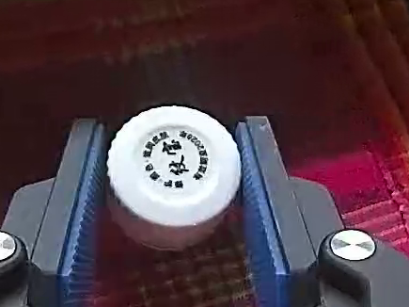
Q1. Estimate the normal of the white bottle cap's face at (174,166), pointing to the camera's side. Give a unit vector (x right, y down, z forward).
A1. (0.09, -0.36, -0.93)

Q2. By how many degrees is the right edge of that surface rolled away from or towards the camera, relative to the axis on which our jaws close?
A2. Away from the camera by 1 degree

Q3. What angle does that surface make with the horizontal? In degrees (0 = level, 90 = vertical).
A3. 5 degrees

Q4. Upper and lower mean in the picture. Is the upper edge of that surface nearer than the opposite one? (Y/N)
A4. N

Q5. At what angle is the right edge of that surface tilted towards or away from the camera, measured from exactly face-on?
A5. Away from the camera by 3 degrees

